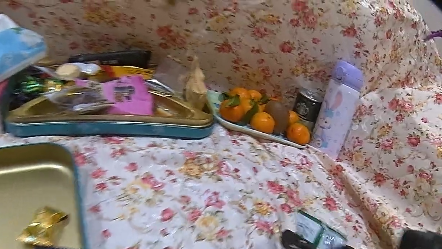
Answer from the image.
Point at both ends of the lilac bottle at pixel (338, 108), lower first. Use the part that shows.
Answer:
(323, 152) and (351, 64)
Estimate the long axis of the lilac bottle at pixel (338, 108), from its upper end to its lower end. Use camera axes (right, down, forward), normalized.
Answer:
x=-0.23, y=0.94, z=0.27
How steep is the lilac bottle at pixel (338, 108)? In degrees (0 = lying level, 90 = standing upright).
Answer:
75 degrees
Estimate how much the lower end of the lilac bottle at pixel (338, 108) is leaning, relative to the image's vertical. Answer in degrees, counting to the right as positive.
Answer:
-18
